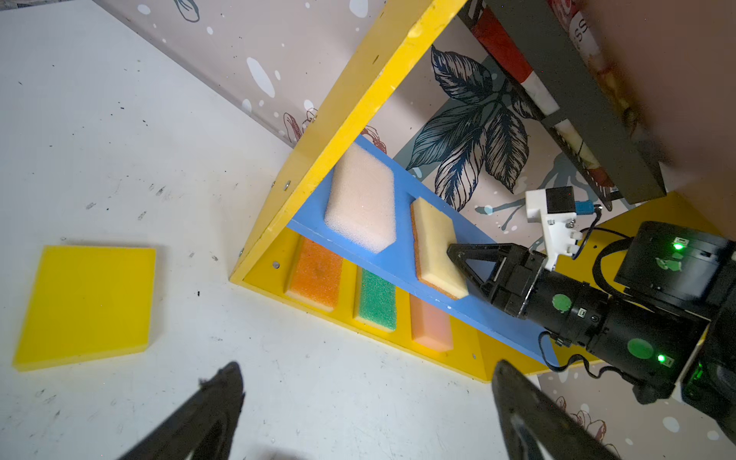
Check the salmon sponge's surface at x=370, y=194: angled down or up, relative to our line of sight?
up
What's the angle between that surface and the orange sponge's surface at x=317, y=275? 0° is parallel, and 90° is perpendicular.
1 degree
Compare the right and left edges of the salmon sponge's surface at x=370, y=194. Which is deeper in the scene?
right
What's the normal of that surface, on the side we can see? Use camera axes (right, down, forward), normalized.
[0.62, -0.48, -0.62]
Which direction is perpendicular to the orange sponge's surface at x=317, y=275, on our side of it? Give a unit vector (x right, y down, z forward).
[0.61, -0.47, -0.64]
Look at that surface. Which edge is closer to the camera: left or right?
left
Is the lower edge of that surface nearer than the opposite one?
yep
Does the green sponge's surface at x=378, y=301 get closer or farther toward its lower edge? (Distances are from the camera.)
closer
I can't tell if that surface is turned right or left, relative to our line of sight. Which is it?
right
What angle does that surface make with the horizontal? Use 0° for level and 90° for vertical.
2 degrees
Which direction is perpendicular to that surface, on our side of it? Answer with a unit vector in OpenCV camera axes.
[0.59, -0.49, -0.65]
